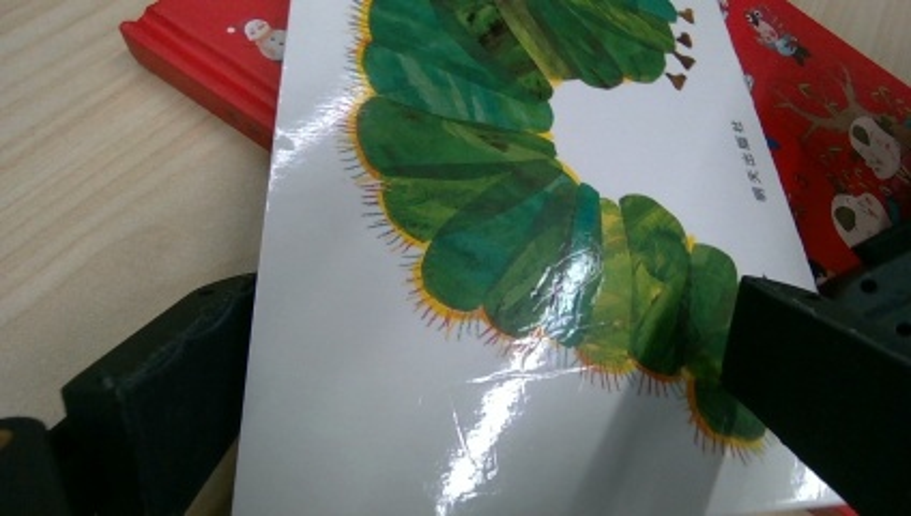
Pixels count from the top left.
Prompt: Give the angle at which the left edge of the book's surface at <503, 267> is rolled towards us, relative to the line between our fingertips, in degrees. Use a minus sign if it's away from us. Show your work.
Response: Normal (right, down, forward): [0.28, -0.34, -0.90]
Line between the fingertips: [1.00, 0.00, 0.00]
Result: 16

